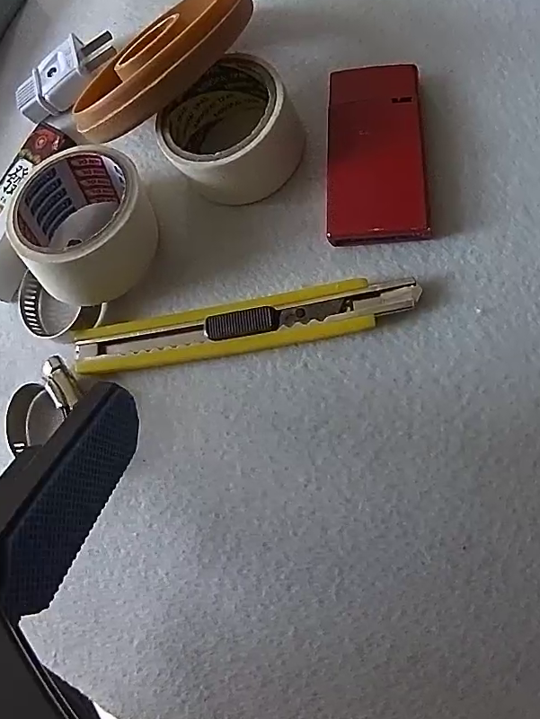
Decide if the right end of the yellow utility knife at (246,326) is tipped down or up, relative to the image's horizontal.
Up
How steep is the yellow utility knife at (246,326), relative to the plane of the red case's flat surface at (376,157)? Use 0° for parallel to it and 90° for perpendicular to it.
1°
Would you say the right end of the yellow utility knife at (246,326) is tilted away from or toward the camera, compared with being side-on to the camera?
Toward the camera
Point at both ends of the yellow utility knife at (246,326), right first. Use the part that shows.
(421,289) and (72,357)
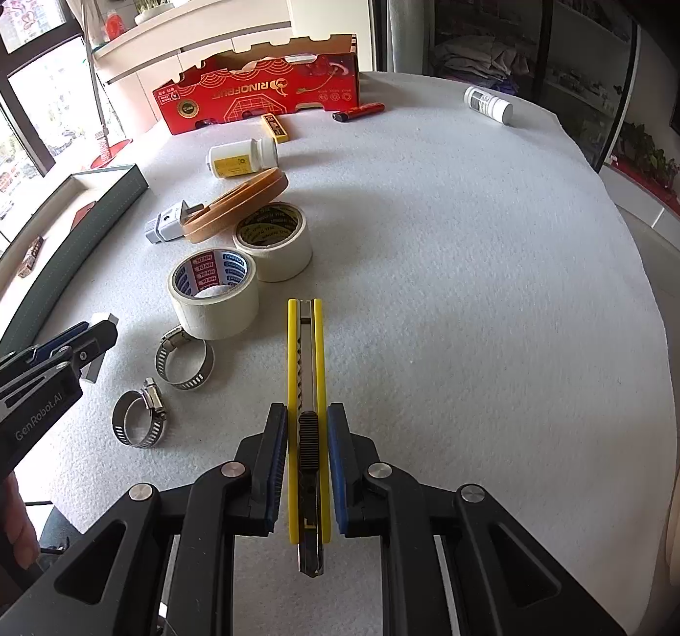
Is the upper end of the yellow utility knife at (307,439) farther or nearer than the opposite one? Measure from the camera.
Farther
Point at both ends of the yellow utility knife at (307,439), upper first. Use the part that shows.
(306,298) and (309,577)
